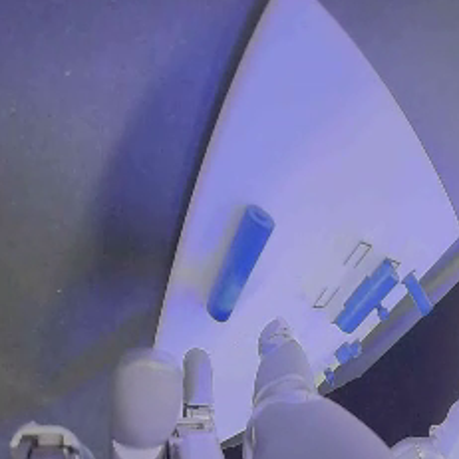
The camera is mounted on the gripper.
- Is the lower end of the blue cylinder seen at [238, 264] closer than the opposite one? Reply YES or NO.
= NO
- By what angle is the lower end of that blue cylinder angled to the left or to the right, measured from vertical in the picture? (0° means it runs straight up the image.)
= 25 deg left
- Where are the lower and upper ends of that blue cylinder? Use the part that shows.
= [213, 318] and [264, 210]
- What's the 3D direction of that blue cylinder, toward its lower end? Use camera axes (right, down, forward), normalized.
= x=-0.42, y=0.80, z=0.43
